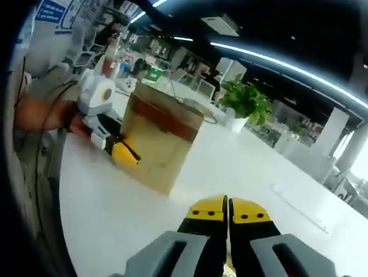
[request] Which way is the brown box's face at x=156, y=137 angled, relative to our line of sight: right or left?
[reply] Left.
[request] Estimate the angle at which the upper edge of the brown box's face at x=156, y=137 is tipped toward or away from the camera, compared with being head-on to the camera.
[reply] Toward by 22°.
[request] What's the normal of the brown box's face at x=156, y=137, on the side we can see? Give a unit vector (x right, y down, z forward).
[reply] x=-0.23, y=0.36, z=-0.90
